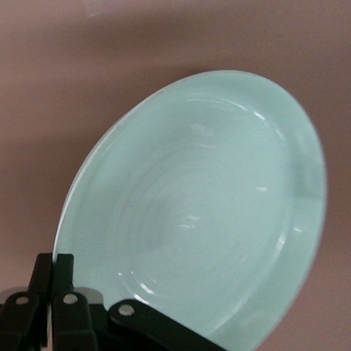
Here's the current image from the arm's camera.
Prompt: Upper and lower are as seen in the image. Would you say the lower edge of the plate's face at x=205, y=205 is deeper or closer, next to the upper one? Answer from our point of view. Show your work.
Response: Normal (right, down, forward): (0.48, 0.31, -0.82)
Result: Deeper.

